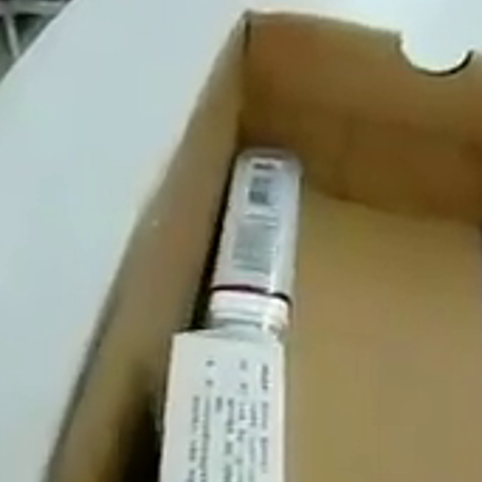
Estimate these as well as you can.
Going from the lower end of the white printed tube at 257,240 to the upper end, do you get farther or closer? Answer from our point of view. farther
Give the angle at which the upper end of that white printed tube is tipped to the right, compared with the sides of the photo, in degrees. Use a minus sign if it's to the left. 7
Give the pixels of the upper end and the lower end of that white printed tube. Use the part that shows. 268,149 and 246,332
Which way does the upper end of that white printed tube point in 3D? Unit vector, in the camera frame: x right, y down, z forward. (0.11, -0.73, 0.67)
